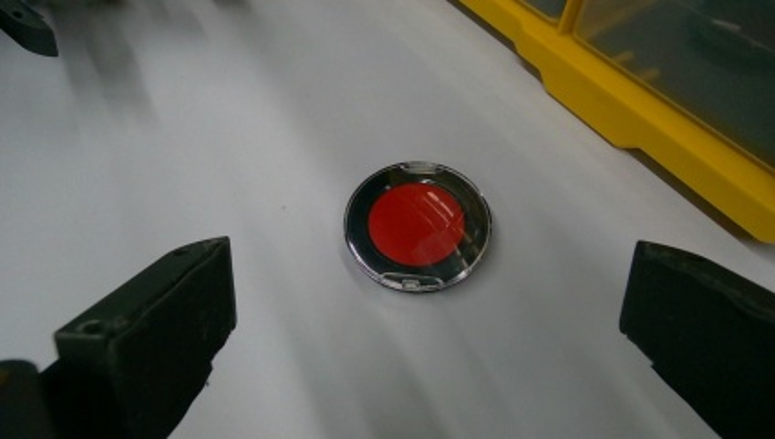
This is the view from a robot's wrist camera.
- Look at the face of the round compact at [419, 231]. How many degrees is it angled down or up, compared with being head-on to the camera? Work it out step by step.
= Normal (right, down, forward): [-0.05, -0.47, -0.88]
Result: 26° up
